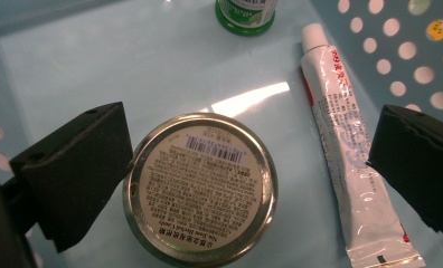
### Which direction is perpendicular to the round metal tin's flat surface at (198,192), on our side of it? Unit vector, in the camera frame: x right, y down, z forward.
x=0.06, y=-0.22, z=-0.97

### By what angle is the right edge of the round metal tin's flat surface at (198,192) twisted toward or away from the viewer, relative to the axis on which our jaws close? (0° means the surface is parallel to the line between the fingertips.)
6 degrees away from the viewer.

